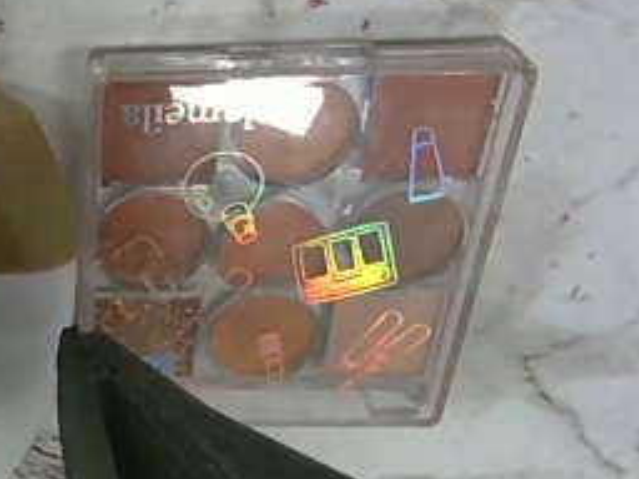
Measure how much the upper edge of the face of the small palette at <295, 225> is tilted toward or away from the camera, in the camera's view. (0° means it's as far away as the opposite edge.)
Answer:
toward the camera by 29 degrees
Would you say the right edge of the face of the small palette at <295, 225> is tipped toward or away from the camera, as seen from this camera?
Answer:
away from the camera
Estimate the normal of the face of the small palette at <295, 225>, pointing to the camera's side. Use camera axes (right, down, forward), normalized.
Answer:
[0.22, 0.48, -0.85]
